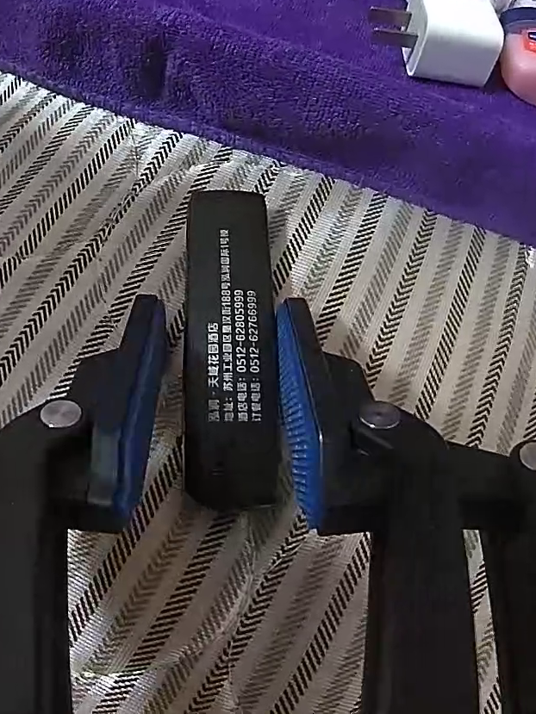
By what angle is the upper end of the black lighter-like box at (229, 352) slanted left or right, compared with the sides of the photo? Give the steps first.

Ends: upper (228, 191); lower (230, 512)
Result: 0°

